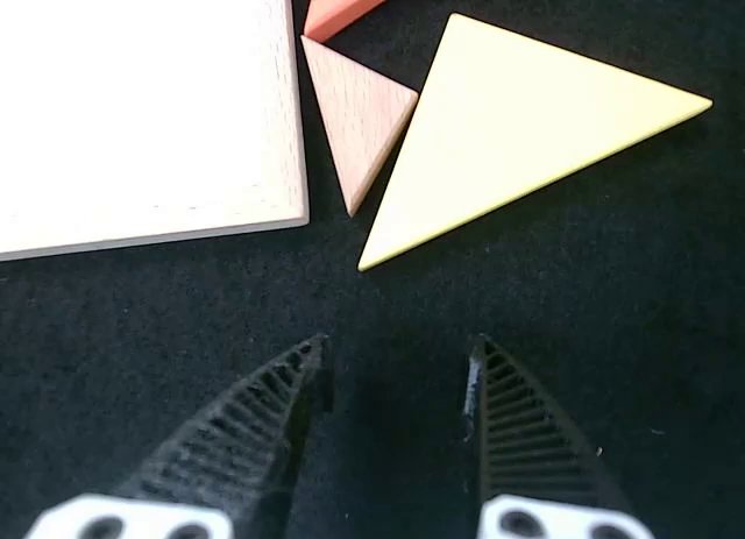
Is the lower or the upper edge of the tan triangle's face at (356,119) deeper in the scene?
Upper.
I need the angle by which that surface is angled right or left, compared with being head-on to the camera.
4° left.
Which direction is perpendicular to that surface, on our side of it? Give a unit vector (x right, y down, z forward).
(-0.04, -0.09, -1.00)
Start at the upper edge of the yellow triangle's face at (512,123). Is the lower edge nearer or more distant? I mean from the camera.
Nearer.
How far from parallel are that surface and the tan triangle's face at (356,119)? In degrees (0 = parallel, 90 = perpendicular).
3°.
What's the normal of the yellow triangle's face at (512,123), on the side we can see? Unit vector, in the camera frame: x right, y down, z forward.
(-0.05, -0.13, -0.99)
